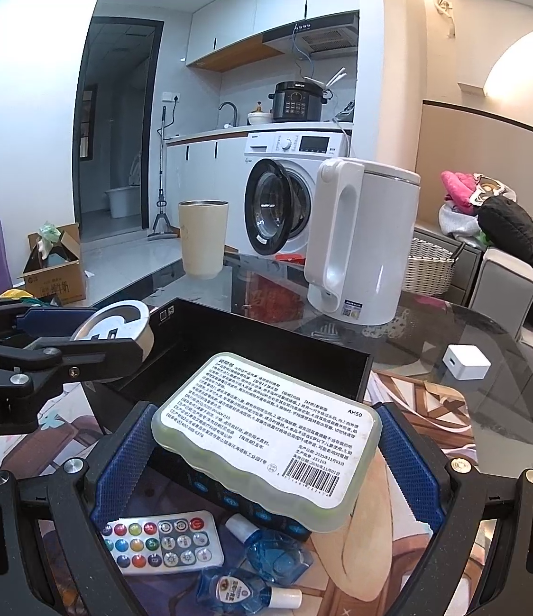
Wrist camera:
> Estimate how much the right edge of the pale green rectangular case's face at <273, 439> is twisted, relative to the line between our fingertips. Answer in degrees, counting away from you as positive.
0
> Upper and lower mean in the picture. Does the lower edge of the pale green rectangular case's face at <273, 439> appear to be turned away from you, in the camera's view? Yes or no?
No
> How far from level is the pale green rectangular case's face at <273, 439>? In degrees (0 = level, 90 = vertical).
9°
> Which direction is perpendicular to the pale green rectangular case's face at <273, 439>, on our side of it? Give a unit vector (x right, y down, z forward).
x=0.00, y=-0.83, z=-0.56
